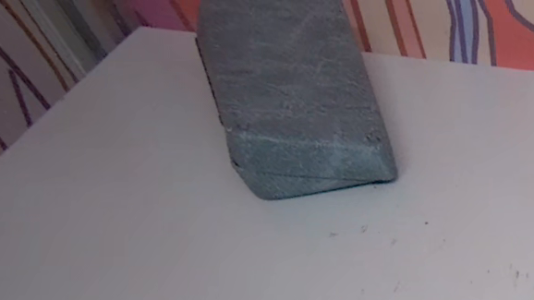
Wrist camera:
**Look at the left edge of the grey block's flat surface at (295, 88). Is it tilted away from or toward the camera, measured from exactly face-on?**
Away.

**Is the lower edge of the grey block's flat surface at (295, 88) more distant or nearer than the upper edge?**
Nearer.

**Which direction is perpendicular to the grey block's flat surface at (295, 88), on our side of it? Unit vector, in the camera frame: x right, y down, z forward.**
x=-0.15, y=-0.86, z=-0.49

